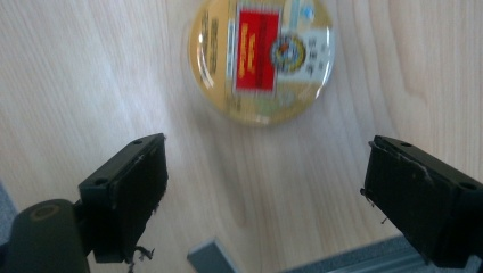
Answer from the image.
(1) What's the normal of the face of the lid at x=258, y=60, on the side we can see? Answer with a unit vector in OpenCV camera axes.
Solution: x=0.09, y=0.22, z=-0.97
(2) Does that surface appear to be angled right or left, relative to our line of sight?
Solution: right
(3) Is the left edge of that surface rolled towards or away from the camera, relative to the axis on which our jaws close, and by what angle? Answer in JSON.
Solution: {"direction": "towards", "degrees": 5}
